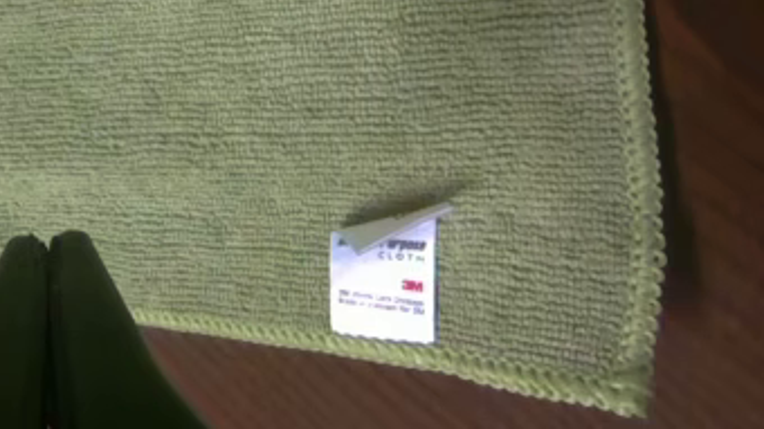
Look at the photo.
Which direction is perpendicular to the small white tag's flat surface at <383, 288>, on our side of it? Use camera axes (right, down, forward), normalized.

[0.00, 0.45, -0.89]

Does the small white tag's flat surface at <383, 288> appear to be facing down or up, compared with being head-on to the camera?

down

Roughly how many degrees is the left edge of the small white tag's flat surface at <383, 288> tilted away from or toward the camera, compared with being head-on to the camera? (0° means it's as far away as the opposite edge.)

1 degree away

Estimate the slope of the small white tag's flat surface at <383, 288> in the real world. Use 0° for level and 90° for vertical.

1 degree

